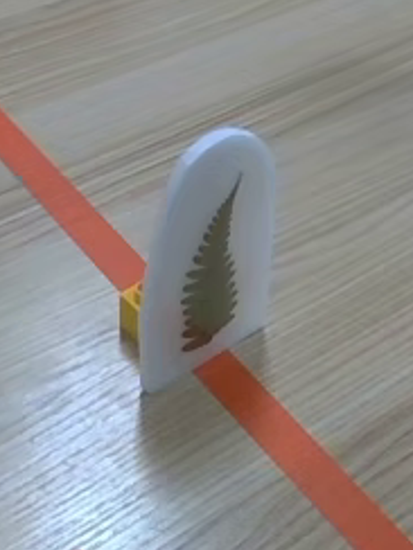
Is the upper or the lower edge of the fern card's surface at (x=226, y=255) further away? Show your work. Normal (right, down, forward): x=0.62, y=0.60, z=-0.51
Result: lower
